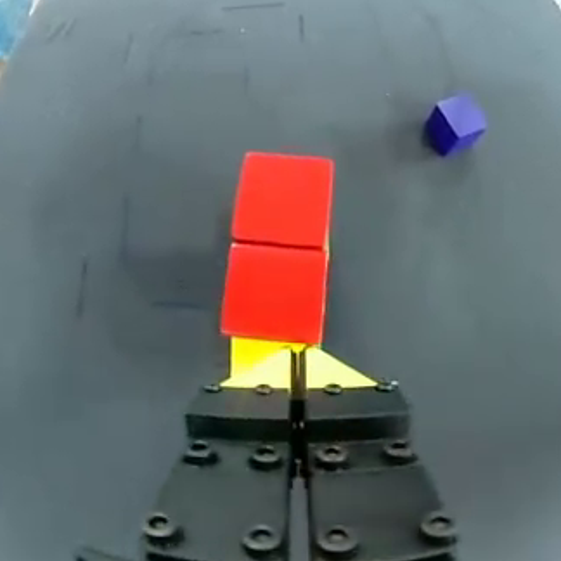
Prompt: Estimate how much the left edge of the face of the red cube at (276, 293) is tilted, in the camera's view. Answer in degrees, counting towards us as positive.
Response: -3

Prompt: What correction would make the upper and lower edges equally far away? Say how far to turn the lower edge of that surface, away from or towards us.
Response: Turn it away from us by 6 degrees.

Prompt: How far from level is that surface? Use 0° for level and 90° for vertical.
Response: 0 degrees.

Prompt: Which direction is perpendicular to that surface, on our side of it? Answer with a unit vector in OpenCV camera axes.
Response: [-0.04, -0.14, -0.99]

